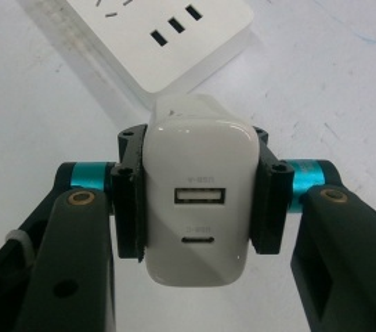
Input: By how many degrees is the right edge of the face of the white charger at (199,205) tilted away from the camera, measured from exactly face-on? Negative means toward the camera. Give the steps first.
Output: Normal (right, down, forward): (0.05, 0.30, -0.95)
Result: 5
